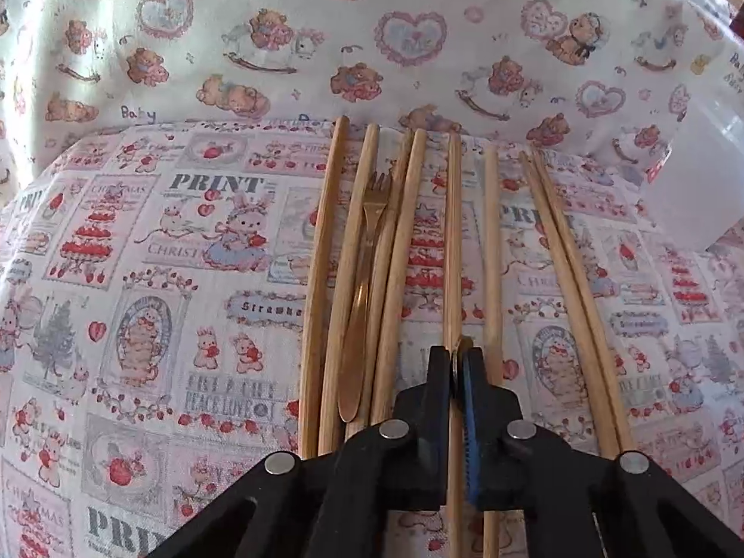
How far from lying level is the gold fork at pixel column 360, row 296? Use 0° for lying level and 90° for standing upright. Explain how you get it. Ends: upper column 380, row 171; lower column 347, row 422
Axis, lower to upper (right, down, forward): x=0.10, y=-0.82, z=0.56
Up: x=0.09, y=-0.54, z=-0.84
Result: 1°.
